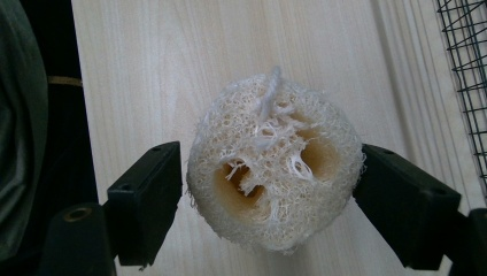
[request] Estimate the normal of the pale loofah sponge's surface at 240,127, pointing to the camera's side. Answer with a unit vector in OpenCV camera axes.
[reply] x=-0.02, y=0.14, z=-0.99
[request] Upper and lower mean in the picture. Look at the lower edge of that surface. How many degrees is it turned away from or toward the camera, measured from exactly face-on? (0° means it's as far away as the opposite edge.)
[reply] 6 degrees away
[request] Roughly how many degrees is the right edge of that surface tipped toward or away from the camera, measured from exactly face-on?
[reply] 2 degrees toward
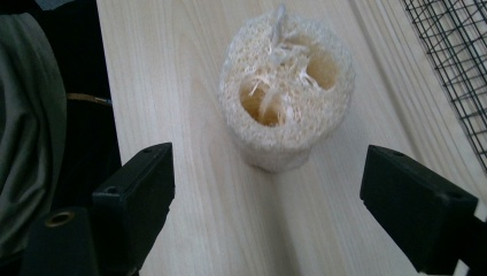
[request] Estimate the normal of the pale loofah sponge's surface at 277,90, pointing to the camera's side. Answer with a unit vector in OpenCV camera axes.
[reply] x=0.02, y=-0.04, z=-1.00
